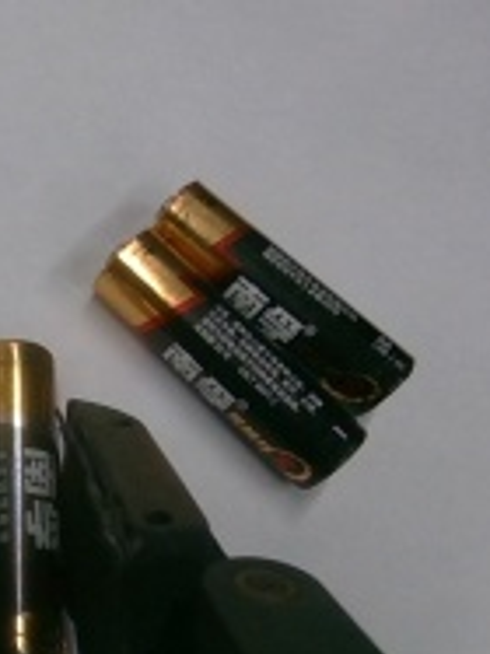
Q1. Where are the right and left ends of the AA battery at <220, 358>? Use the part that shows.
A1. <339, 466> and <109, 258>

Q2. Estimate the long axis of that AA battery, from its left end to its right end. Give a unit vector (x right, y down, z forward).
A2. (0.73, 0.69, -0.01)

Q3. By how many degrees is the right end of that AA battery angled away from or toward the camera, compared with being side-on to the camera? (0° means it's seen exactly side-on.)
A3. 0 deg

